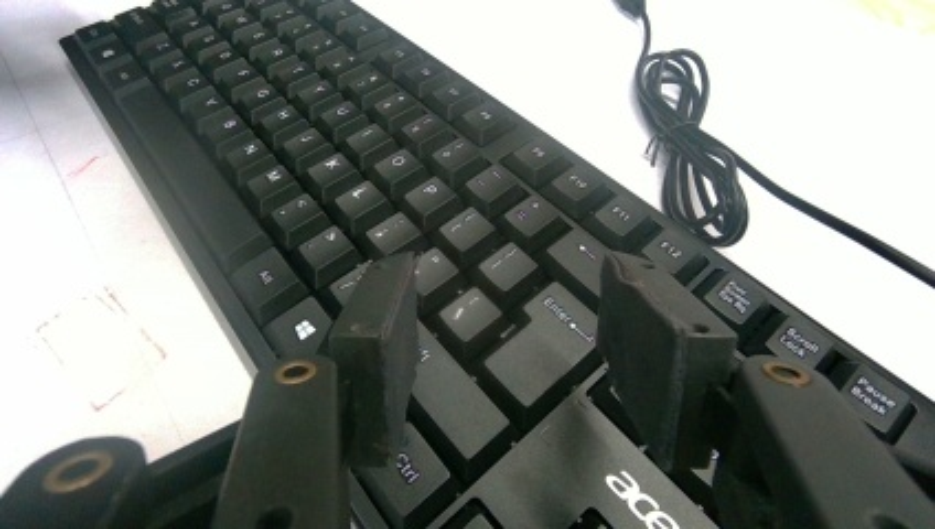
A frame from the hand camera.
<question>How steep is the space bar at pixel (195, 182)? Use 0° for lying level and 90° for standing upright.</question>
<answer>0°</answer>
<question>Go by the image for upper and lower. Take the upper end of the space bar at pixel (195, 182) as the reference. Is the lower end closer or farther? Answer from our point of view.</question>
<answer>closer</answer>
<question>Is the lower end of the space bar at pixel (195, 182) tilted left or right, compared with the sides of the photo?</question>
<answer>right</answer>
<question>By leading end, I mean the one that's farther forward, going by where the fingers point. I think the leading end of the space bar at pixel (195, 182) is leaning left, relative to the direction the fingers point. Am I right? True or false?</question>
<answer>true</answer>
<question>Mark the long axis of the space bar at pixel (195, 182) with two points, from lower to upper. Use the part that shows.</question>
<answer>(249, 261) and (132, 90)</answer>
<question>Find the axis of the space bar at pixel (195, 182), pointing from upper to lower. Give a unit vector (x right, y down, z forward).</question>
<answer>[0.64, 0.62, -0.46]</answer>
